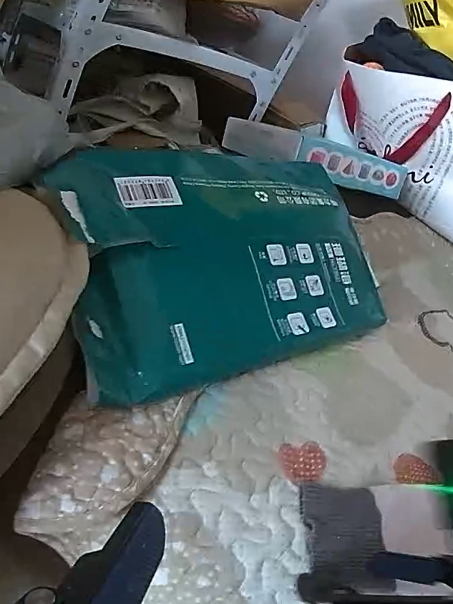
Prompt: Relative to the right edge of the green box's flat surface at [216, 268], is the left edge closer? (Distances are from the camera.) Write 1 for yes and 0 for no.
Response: 1

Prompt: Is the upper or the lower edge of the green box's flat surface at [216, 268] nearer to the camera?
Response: The lower edge.

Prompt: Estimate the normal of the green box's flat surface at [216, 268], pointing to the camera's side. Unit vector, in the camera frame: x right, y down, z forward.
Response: [0.53, -0.33, -0.78]

